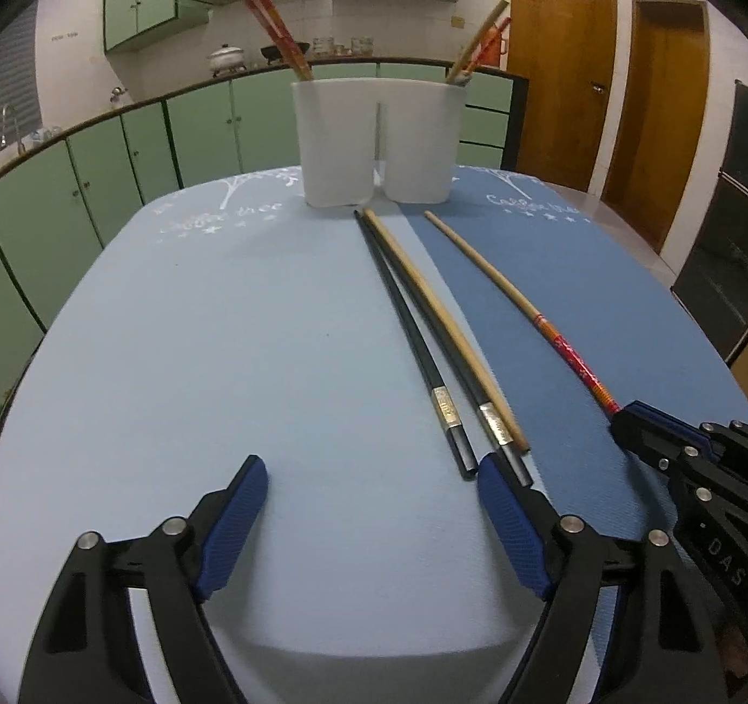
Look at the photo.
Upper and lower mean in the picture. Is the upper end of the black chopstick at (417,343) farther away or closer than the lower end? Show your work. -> Ends: upper (355,211); lower (472,478)
Axis, lower to upper (right, down, forward): x=-0.22, y=-0.71, z=0.67
Result: farther away
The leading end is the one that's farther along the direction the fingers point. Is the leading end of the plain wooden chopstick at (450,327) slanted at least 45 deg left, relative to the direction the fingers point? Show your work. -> Ends: upper (364,209); lower (527,451)
Axis, lower to upper (right, down, forward): x=-0.31, y=-0.70, z=0.64
Fingers: x=-0.02, y=-0.22, z=0.98
Result: no
